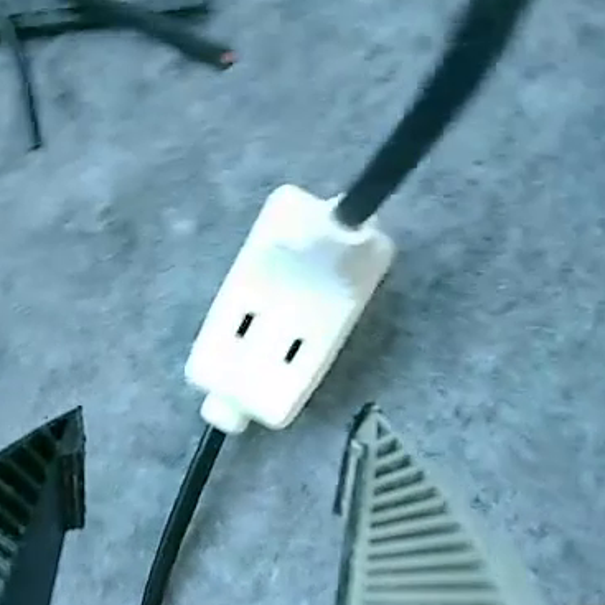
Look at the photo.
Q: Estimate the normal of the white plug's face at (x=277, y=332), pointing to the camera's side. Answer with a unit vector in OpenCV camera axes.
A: (-0.05, 0.19, -0.98)
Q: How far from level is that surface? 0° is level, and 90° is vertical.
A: 3°.
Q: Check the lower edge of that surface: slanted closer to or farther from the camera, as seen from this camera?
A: Farther from the camera.
